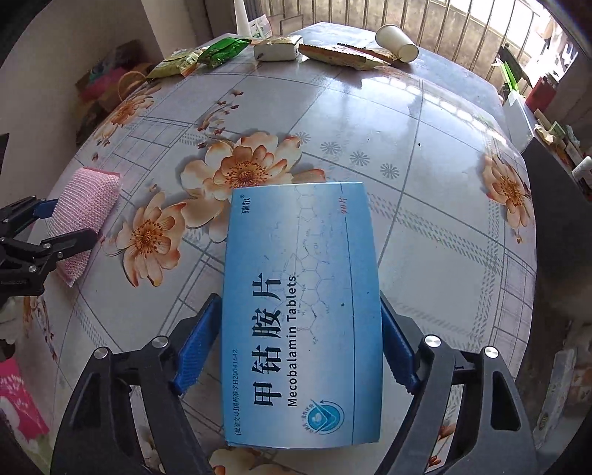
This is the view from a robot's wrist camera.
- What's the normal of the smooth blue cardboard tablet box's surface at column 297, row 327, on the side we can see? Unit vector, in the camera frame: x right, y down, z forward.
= x=-0.06, y=-0.46, z=-0.89
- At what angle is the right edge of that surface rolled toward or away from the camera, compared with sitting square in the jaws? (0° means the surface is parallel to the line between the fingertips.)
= 4° toward
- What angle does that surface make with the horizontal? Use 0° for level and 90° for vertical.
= 5°
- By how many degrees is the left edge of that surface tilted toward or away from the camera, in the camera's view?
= 3° away
